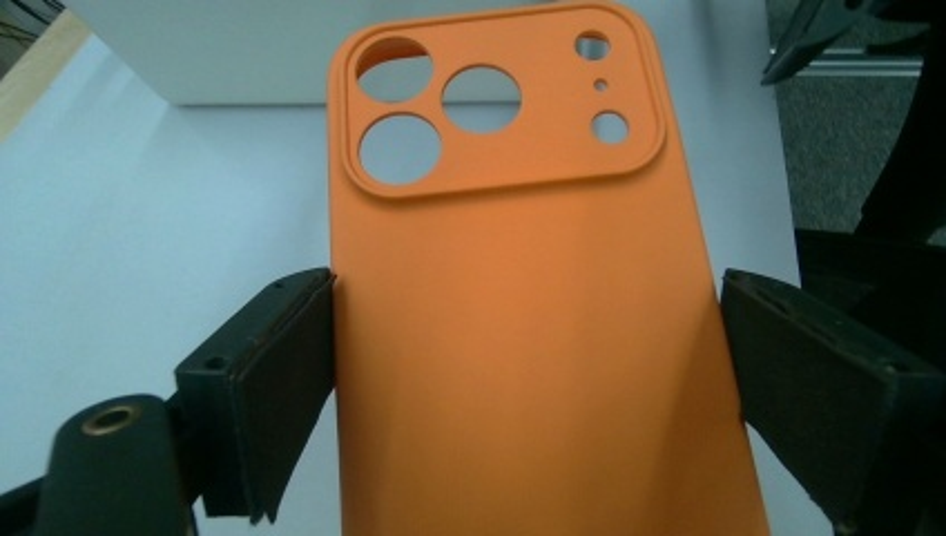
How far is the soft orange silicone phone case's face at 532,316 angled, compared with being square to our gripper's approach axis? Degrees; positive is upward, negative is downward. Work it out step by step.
Normal (right, down, forward): (-0.02, -0.24, -0.97)
Fingers: (0.00, -0.30, 0.95)
Result: 31
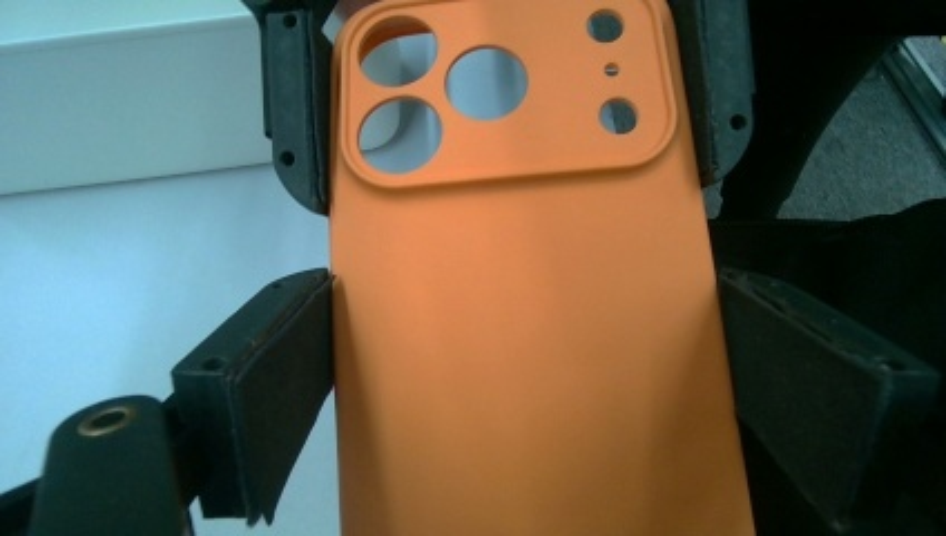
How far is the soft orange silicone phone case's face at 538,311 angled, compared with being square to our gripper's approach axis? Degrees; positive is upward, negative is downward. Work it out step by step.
Normal (right, down, forward): (-0.07, -0.14, -0.99)
Fingers: (0.00, -0.30, 0.95)
Result: 25
